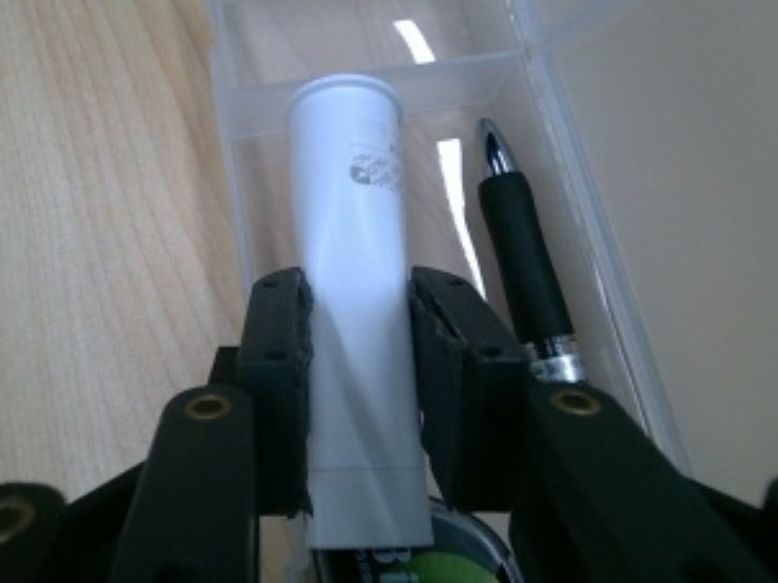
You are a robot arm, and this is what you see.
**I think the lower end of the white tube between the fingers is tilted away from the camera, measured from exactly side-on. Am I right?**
No

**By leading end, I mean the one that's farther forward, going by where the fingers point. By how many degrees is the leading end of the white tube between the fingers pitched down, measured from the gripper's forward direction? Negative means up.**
-58

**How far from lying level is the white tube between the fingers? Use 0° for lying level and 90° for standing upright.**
1 degree

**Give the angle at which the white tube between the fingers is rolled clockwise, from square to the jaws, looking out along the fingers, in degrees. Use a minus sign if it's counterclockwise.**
-2

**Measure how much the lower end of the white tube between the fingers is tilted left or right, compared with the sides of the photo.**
Right by 2 degrees

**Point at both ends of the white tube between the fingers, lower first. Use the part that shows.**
<370, 548> and <350, 74>

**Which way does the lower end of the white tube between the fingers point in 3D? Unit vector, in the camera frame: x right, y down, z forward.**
x=0.05, y=0.98, z=-0.20

